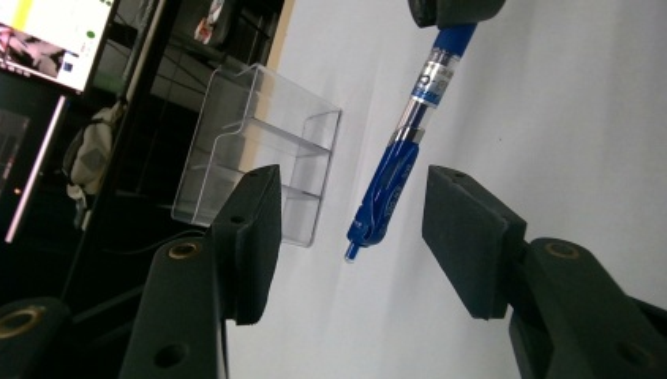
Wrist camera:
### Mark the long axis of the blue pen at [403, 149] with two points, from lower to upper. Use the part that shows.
[352, 263] and [460, 19]

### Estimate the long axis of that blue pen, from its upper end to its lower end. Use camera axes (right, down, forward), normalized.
x=-0.36, y=0.90, z=0.26

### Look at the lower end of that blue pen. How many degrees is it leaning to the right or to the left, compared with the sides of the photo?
24° left

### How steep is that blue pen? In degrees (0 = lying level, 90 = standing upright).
7°

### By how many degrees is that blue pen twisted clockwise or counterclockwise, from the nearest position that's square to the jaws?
21° CW

